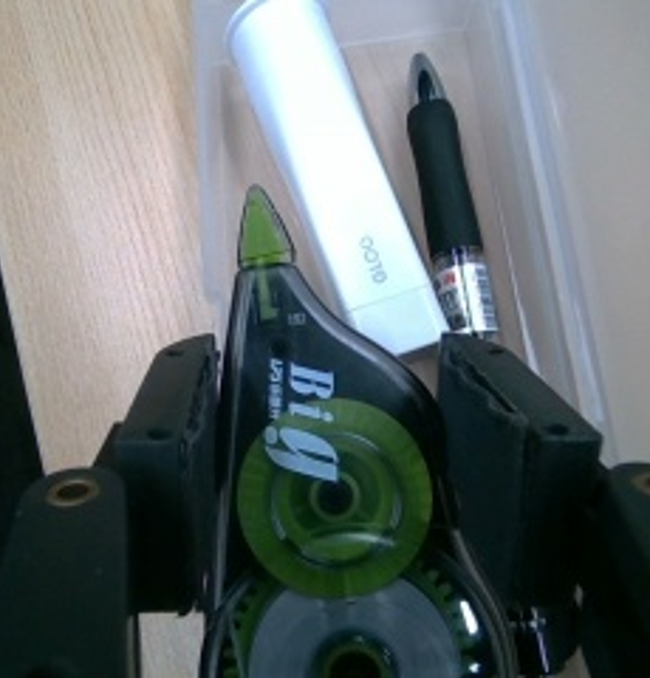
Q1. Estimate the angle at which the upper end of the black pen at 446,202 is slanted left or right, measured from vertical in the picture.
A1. Left by 11 degrees

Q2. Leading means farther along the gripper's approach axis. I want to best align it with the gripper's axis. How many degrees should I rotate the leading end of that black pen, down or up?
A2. Turn it down by 57 degrees

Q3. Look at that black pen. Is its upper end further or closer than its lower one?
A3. Further

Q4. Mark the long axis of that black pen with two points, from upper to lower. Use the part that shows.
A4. 418,54 and 473,341

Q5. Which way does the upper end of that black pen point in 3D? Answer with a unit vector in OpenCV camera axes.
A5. [-0.12, -0.96, 0.26]

